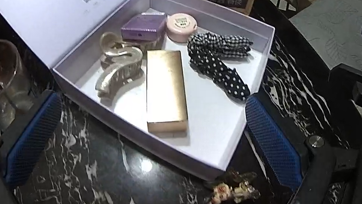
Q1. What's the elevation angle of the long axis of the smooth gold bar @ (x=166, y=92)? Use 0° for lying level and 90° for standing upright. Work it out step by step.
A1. Ends: upper (x=164, y=50); lower (x=167, y=134)
Axis, lower to upper (right, down, forward): (-0.07, -0.89, 0.45)
Up: (0.09, -0.47, -0.88)
Result: 1 degree

